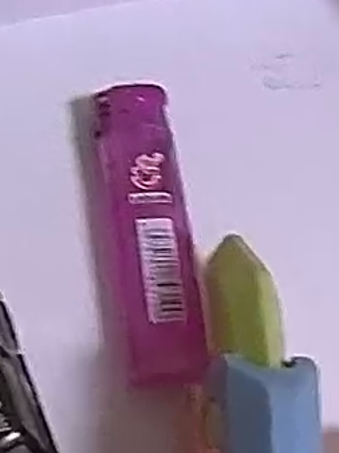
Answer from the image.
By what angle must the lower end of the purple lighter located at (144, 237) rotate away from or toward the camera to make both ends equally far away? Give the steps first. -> Ends: lower (168, 390); upper (115, 84)
Axis, upper to lower (right, down, forward): x=0.16, y=0.87, z=-0.47
Result: Turn it away from the camera by 28 deg.
